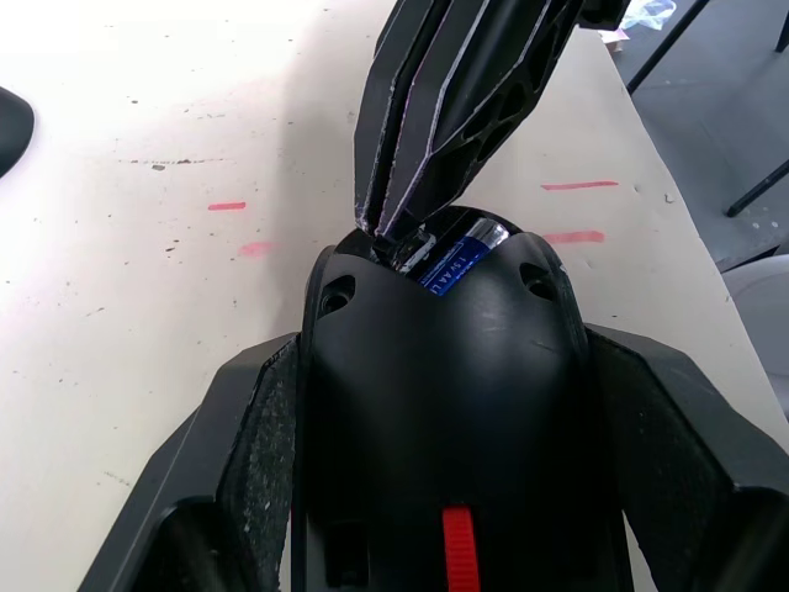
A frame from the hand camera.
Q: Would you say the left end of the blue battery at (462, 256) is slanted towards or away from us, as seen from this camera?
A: Towards
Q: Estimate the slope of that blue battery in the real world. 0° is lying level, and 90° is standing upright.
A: 3°
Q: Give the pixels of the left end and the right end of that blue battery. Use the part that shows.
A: (428, 290) and (498, 222)
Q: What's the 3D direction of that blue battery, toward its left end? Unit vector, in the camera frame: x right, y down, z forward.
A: x=-0.69, y=0.65, z=-0.31
